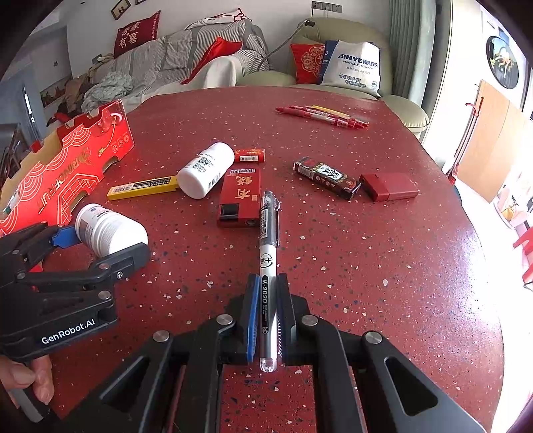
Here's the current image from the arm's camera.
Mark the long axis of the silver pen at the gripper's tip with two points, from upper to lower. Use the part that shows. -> x=268, y=190 and x=268, y=371
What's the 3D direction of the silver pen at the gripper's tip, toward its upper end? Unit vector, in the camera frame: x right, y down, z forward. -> (0.01, -0.72, 0.69)
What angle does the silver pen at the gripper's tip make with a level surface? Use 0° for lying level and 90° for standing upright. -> 1°
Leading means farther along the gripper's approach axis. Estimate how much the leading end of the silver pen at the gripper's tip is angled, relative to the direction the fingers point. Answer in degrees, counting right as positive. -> 0
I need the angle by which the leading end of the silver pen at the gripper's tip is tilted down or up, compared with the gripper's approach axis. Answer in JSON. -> {"direction": "up", "degrees": 35}
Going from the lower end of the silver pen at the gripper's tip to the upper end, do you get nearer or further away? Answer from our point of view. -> further away
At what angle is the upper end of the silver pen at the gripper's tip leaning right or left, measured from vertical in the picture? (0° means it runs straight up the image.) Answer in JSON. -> {"direction": "none", "degrees": 0}
